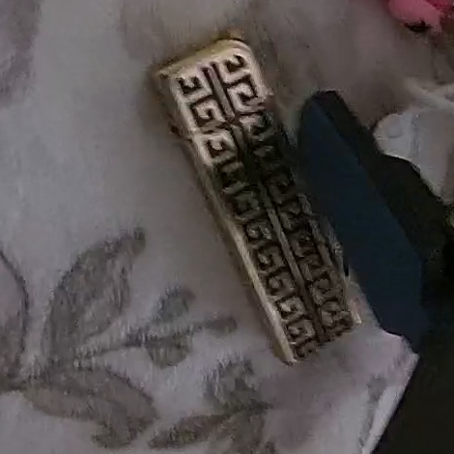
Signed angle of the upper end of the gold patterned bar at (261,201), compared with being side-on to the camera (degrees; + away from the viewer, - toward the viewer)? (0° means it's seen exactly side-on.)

-23

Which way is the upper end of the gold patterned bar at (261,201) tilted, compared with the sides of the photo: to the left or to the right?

left

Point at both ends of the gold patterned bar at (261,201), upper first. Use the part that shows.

(198,48) and (320,352)

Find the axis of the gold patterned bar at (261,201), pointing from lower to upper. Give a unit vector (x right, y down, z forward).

(-0.36, -0.85, -0.38)

